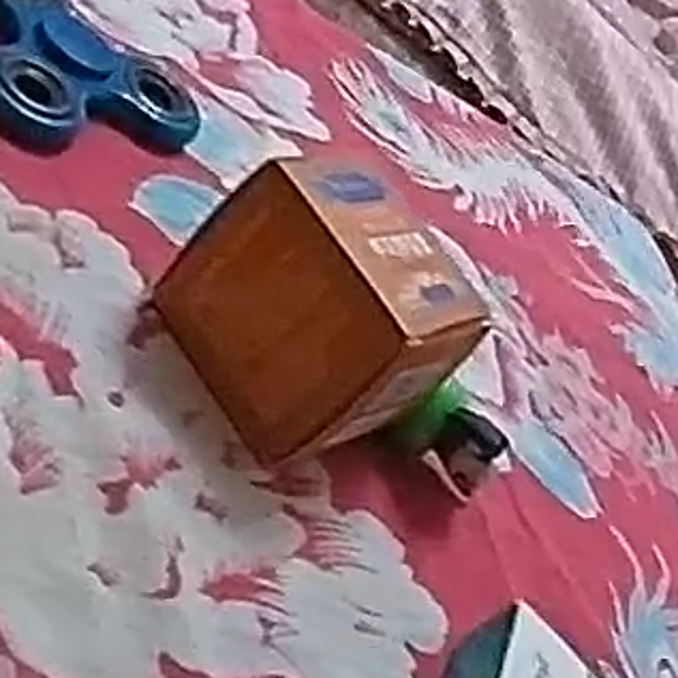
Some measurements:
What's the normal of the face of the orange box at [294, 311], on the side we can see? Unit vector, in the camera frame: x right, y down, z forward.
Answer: x=-0.48, y=0.13, z=-0.87
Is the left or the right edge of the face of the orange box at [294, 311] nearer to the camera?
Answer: right
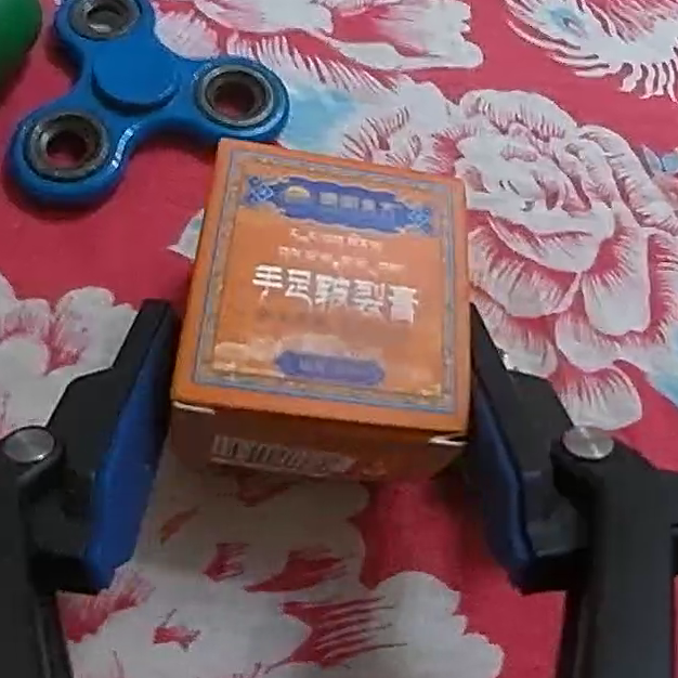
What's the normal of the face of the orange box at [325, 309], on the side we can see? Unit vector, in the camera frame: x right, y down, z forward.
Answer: x=0.18, y=-0.32, z=-0.93
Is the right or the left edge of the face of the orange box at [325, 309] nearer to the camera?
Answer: left
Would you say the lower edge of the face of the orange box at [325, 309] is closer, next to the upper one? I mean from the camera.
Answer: yes
